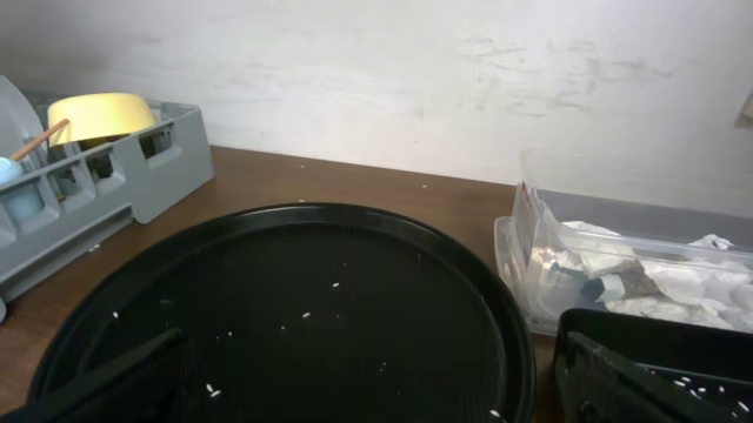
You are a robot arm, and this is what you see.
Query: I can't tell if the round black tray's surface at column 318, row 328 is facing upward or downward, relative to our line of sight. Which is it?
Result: up
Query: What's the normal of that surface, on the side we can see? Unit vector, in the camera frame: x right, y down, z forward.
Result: [0.05, -0.87, -0.49]
